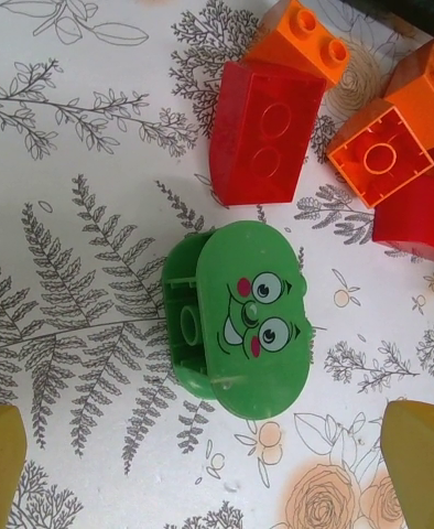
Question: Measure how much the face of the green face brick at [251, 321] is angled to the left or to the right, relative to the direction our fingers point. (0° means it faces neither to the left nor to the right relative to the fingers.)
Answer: To the right by 28°.

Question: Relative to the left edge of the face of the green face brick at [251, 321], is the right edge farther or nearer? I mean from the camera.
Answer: Farther.

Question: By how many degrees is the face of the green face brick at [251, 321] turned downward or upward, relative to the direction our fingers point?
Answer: Upward by 30°.

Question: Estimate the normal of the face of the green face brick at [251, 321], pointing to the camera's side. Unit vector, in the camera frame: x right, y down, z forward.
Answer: x=0.45, y=-0.08, z=-0.89

